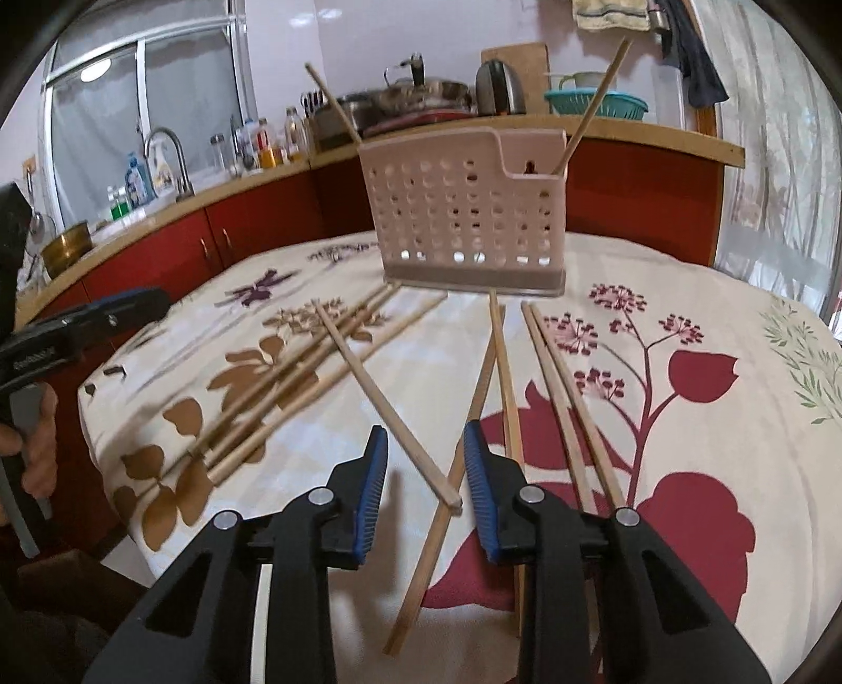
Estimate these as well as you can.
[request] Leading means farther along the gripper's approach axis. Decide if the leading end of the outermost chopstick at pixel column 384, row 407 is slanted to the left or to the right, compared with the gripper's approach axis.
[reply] To the left.
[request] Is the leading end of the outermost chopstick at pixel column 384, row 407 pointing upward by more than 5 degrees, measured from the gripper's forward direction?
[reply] Yep.
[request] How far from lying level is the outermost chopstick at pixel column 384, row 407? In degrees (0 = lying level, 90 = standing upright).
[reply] 1 degree.
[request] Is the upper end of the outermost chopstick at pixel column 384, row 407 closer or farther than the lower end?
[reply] Farther.
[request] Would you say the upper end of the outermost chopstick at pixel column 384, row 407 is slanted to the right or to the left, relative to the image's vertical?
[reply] To the left.
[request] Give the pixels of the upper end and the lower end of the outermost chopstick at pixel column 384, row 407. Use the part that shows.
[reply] column 313, row 300 and column 459, row 510
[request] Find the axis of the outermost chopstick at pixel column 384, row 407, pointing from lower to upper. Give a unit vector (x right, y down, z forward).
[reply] [-0.48, -0.42, 0.77]
